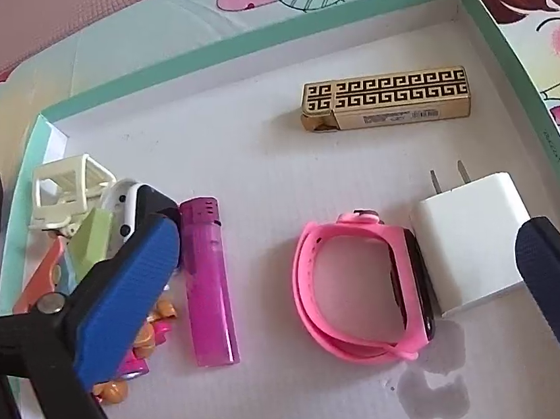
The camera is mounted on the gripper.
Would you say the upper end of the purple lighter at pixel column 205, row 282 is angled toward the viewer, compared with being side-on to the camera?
no
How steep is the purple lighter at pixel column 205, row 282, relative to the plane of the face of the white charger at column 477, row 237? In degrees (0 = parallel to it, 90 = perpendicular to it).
2 deg
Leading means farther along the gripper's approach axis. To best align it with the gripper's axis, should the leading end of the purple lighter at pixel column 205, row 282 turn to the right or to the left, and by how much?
turn it right by 16 deg
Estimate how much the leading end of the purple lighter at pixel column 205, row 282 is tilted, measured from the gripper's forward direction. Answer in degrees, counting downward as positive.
-37
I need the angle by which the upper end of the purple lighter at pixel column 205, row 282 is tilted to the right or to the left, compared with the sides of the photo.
left by 6 deg
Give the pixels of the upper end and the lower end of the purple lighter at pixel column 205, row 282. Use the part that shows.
column 199, row 197 and column 217, row 366
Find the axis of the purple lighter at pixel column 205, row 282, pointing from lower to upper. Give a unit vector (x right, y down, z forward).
(-0.14, -0.91, 0.40)
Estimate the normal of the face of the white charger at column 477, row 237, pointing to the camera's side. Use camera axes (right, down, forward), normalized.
(-0.34, -0.36, -0.87)
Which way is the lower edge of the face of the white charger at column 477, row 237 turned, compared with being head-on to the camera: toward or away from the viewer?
toward
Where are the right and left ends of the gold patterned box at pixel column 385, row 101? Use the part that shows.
column 469, row 88 and column 300, row 114
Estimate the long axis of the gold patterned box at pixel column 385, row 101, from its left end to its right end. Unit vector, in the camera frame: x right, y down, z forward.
(0.93, -0.08, -0.36)
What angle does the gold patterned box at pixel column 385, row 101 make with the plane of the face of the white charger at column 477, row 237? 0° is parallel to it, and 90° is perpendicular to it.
2 deg
